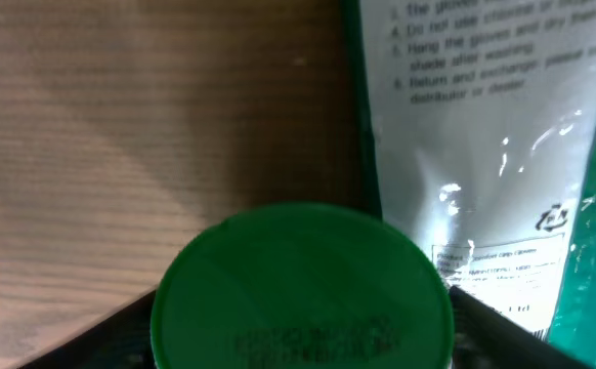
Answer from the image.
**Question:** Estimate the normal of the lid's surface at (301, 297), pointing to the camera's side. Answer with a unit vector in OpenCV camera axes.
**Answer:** [0.02, -0.59, -0.81]

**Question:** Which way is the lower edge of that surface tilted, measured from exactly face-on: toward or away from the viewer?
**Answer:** toward

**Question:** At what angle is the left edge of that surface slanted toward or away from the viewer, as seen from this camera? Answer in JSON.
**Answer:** {"direction": "toward", "degrees": 2}

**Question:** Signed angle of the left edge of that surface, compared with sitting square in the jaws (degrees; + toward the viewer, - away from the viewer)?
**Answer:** 2

